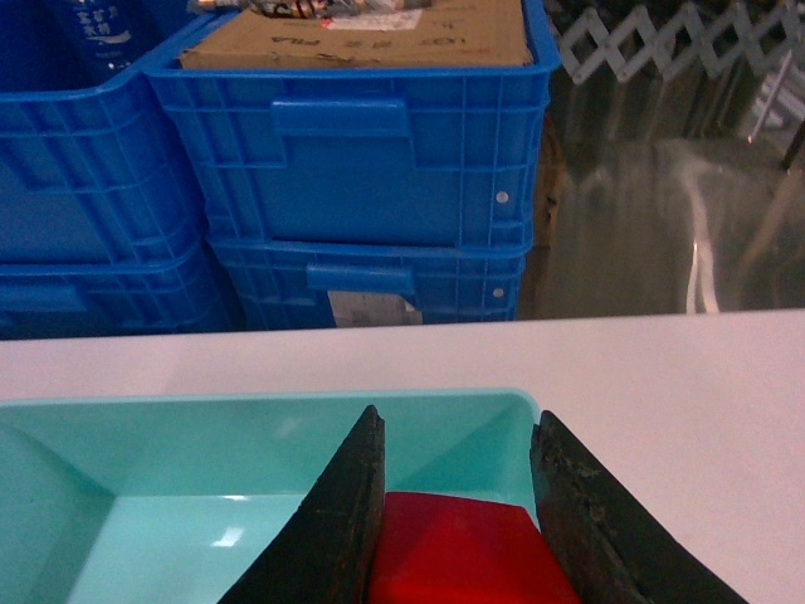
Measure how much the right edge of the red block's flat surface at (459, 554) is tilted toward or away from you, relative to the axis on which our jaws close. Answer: 1 degree away
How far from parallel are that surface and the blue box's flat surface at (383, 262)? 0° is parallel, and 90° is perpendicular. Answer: 57 degrees
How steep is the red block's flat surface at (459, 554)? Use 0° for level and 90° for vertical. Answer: 29 degrees
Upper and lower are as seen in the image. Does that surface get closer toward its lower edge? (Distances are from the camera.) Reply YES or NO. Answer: YES
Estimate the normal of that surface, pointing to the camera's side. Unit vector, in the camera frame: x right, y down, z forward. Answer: (0.03, -0.98, -0.22)
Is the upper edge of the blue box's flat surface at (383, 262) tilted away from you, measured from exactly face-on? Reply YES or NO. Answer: NO
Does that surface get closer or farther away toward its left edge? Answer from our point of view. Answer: farther away
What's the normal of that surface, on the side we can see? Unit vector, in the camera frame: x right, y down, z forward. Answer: (-0.13, 0.71, -0.69)
